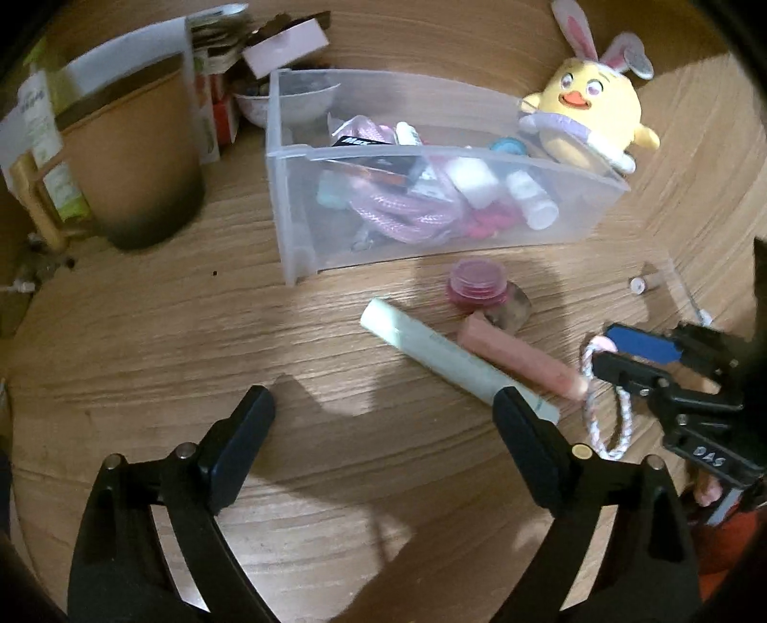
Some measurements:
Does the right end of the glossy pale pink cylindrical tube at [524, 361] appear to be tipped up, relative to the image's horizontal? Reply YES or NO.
NO
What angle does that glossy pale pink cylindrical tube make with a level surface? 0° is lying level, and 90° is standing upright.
2°
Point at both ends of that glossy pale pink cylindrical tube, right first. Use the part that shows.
[586, 393] and [460, 328]
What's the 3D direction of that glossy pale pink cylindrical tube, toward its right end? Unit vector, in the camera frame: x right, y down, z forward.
[0.89, 0.44, -0.09]
